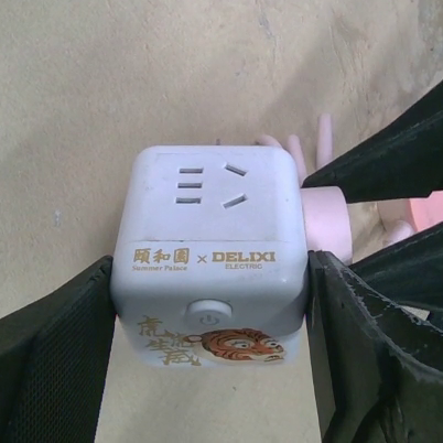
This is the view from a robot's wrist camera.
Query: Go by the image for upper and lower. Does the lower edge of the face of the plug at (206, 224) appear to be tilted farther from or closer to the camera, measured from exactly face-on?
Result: Closer to the camera.
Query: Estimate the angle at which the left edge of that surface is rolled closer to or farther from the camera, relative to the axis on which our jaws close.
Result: 0 deg.
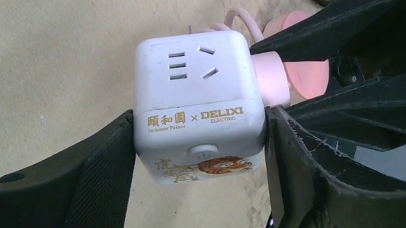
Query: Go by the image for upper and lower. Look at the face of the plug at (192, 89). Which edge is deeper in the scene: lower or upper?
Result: The upper edge.
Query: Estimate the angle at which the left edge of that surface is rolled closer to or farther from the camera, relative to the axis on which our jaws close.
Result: 0 deg.
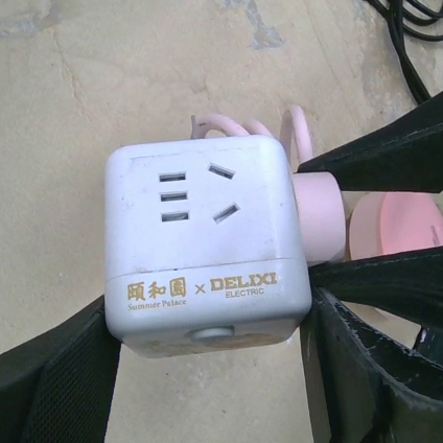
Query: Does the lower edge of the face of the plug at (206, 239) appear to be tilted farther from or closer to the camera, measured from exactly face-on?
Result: Closer to the camera.
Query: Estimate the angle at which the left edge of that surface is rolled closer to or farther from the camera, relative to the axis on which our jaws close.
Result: 2 deg closer to the camera.
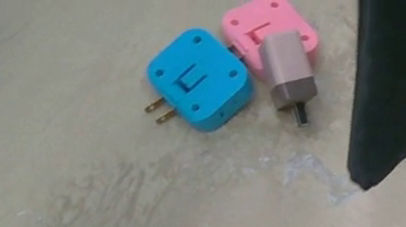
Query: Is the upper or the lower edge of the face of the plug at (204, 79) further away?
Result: The upper edge.
